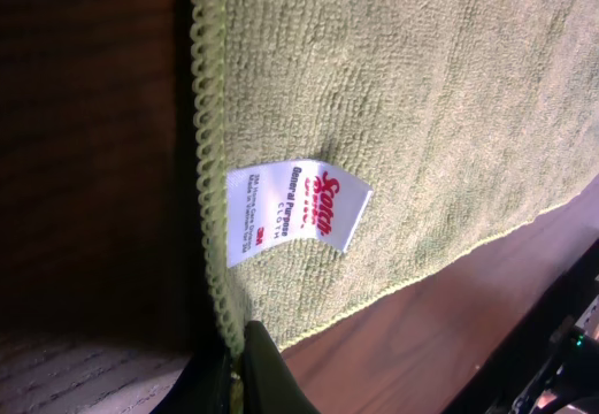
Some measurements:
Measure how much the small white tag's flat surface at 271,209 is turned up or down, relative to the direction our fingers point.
Down by 1°.
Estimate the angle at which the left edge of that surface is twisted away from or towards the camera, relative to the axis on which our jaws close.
Towards the camera by 33°.
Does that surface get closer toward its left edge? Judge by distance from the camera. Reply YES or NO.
YES
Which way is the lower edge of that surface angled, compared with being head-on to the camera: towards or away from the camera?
Away from the camera.
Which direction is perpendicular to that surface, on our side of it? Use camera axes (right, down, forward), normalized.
[0.66, 0.39, -0.64]
